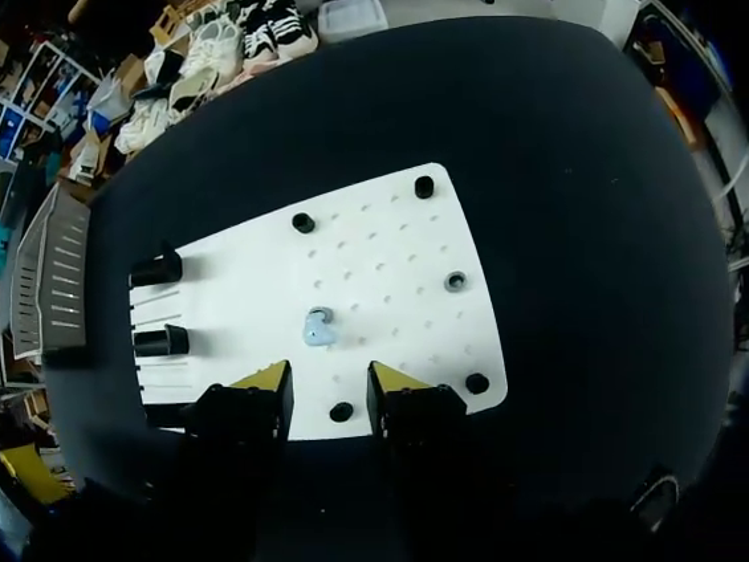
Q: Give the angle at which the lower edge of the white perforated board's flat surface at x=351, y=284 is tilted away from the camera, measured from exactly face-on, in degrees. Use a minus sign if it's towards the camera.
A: -7
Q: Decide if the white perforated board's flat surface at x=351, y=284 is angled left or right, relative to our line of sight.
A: Left.
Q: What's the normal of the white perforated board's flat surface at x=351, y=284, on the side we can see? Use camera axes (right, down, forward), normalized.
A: [-0.13, -0.13, -0.98]
